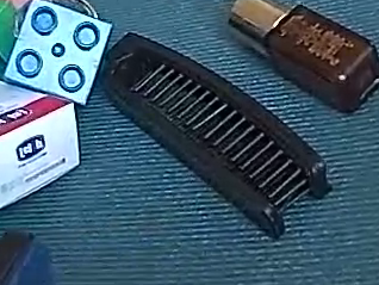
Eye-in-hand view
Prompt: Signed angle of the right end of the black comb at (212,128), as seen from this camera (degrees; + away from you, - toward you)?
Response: -43

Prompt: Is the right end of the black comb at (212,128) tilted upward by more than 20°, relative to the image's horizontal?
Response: Nope

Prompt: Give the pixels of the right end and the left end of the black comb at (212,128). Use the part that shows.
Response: (313,211) and (113,45)

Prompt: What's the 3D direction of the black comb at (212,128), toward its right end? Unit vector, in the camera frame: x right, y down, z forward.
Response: x=0.55, y=0.49, z=-0.67

